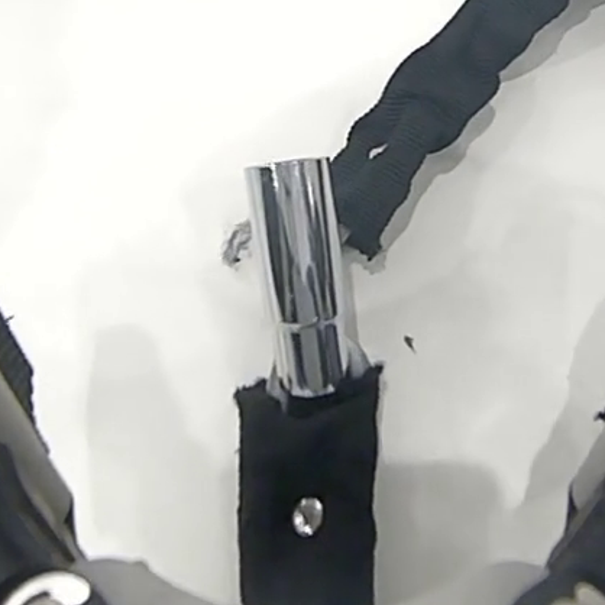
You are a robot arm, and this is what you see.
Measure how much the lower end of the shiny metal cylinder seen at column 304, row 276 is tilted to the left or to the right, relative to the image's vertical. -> 10 degrees right
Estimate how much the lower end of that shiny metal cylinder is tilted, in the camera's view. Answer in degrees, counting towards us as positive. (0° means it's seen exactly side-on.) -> -10
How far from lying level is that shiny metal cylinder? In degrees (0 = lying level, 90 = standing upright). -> 30 degrees
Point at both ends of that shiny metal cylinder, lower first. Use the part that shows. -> column 324, row 395 and column 285, row 161
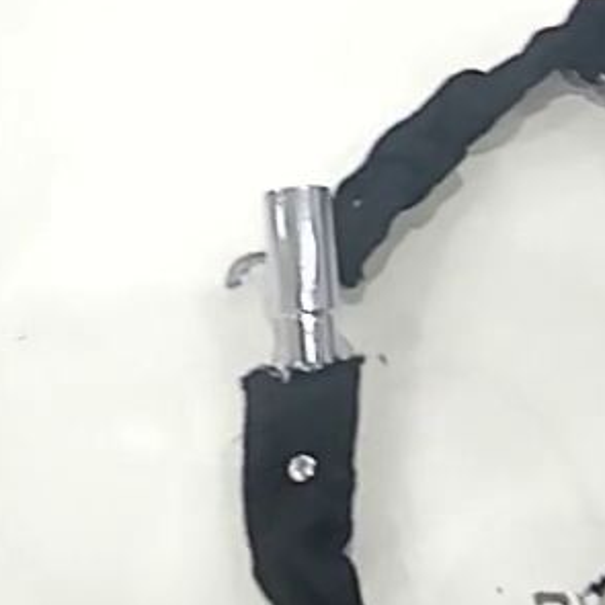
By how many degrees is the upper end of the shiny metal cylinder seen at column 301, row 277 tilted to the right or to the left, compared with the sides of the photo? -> 3 degrees left
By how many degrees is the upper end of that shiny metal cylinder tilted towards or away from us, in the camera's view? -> 3 degrees away
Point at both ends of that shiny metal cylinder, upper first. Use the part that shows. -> column 297, row 185 and column 306, row 368
